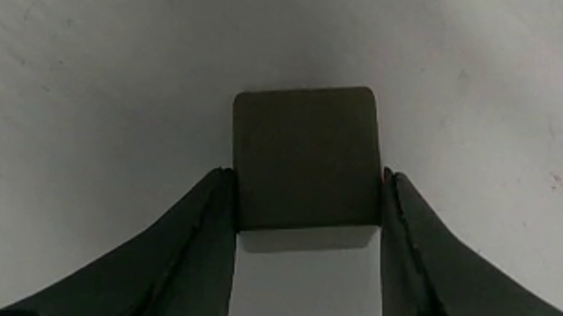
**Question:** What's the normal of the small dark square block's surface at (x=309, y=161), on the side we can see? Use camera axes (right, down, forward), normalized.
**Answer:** x=-0.05, y=-0.02, z=-1.00

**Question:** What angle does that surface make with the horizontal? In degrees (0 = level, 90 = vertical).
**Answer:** 30°

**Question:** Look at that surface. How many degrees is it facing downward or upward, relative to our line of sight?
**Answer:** 1° upward

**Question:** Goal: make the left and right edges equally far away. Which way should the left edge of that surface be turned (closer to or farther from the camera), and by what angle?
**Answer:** Turn it 1° closer to the camera

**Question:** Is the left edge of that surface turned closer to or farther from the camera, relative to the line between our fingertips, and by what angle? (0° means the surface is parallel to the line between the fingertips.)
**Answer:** 2° closer to the camera

